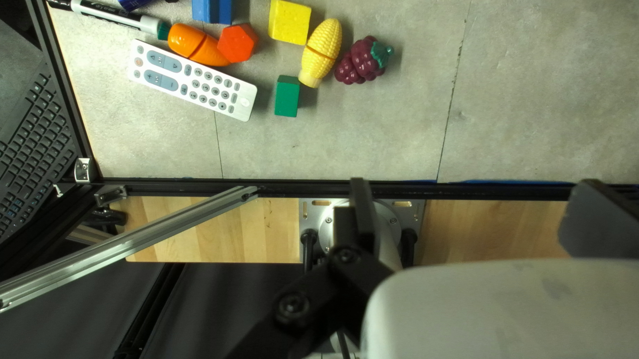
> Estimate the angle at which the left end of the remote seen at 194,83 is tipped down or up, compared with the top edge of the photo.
Up by 22 degrees.
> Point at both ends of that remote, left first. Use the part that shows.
127,56 and 253,106
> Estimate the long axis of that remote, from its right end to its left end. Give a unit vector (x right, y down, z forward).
[-0.93, -0.35, -0.15]
